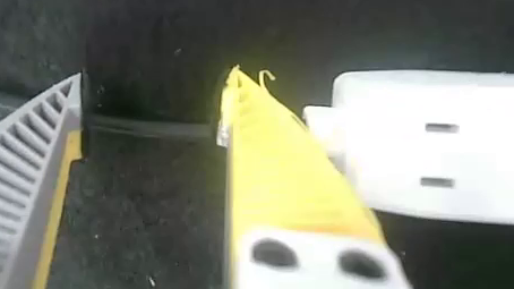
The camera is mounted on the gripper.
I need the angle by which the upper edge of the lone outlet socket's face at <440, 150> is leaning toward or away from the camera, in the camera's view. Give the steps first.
Normal (right, down, forward): (0.03, 0.12, -0.99)
Result: 7° toward.
